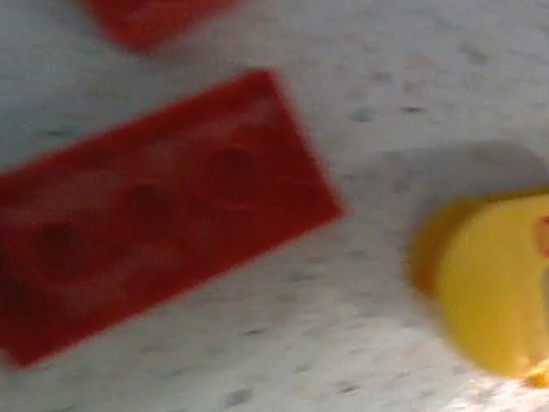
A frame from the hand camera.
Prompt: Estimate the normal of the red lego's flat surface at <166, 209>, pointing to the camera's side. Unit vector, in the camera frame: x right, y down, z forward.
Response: (0.01, 0.04, -1.00)

